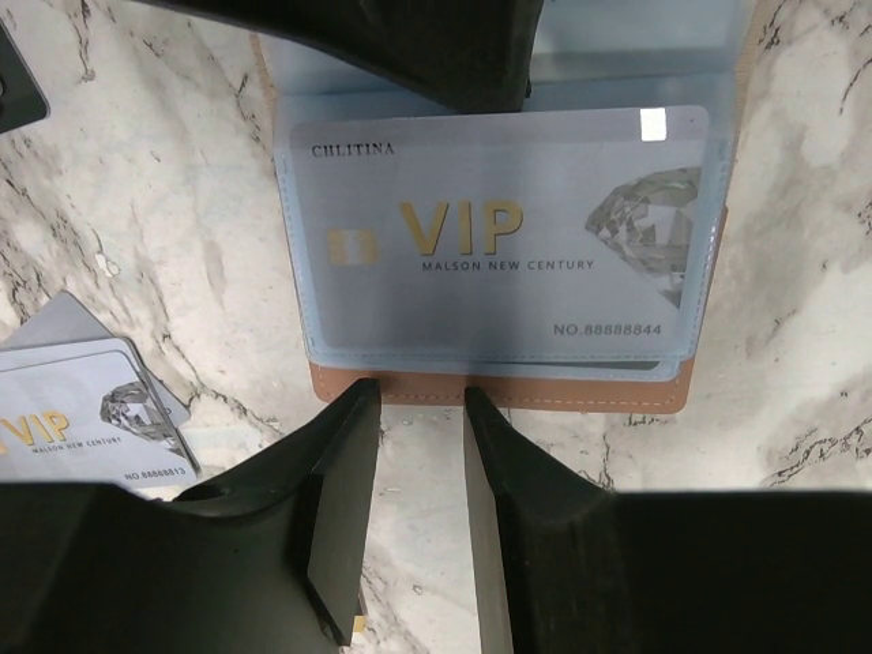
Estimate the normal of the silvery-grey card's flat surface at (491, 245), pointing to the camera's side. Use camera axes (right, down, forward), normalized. [-0.14, 0.48, -0.87]
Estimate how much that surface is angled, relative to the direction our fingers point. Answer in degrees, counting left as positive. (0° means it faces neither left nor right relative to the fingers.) 8
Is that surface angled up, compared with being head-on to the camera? no
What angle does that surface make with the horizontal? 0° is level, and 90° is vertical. 1 deg
